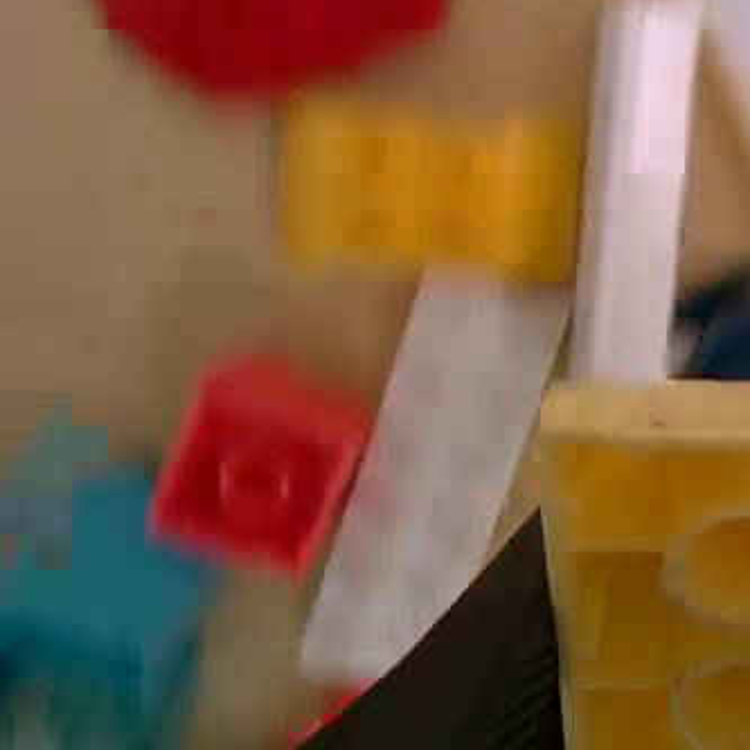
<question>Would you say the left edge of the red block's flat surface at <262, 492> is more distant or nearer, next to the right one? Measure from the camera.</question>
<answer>more distant</answer>
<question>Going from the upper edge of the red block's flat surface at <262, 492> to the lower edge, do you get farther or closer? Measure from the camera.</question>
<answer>farther</answer>
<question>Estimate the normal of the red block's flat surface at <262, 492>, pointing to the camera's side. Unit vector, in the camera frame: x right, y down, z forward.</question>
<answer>(-0.27, 0.30, -0.92)</answer>
